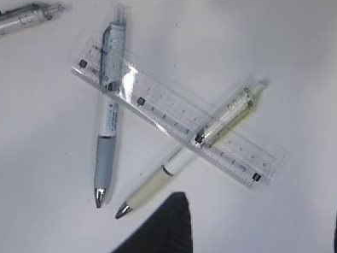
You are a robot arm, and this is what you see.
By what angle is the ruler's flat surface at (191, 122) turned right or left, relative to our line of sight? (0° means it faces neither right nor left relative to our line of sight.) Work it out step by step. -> Normal (right, down, forward): [-0.30, 0.11, -0.95]
Result: 15° left
